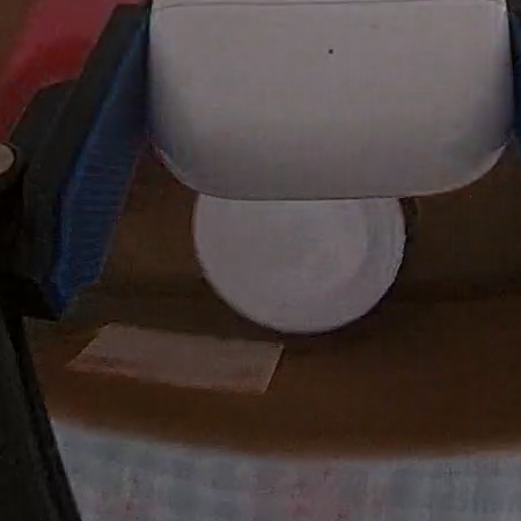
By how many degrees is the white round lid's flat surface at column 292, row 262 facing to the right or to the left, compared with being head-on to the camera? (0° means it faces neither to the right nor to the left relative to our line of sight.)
12 degrees left
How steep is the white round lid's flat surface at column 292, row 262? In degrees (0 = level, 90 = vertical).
5 degrees
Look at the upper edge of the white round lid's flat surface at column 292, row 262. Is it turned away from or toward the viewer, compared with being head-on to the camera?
toward
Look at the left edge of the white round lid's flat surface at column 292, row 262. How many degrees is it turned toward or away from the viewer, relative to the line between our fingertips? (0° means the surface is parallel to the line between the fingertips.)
10 degrees away
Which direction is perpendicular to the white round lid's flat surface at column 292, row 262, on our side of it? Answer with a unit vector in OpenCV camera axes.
x=-0.25, y=0.15, z=-0.96
